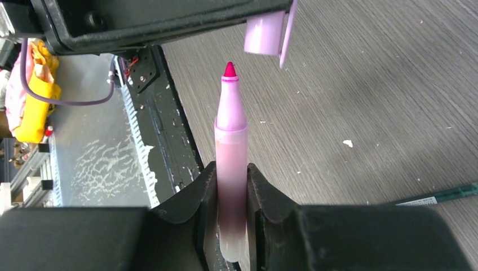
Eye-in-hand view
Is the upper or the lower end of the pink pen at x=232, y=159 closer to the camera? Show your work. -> Ends: upper x=230, y=62; lower x=233, y=262
Axis, lower to upper (right, down, forward): x=0.00, y=-0.93, z=-0.37
Result: The upper end
